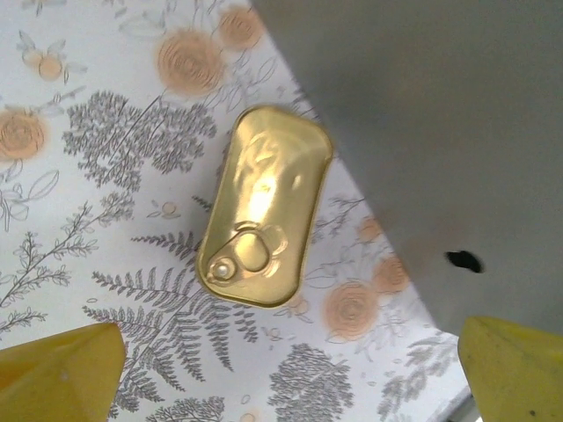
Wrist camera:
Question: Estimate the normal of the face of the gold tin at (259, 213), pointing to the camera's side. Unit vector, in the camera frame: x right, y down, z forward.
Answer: [0.29, -0.01, -0.96]

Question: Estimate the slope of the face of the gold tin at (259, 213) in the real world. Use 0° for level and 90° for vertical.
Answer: 2°

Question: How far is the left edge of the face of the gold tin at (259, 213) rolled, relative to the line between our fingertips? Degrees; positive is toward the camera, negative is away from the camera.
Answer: 18

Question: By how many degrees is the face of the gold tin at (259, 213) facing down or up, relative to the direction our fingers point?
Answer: up by 26°

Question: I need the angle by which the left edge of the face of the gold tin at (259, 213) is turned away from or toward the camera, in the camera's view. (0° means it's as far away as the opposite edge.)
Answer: toward by 13°

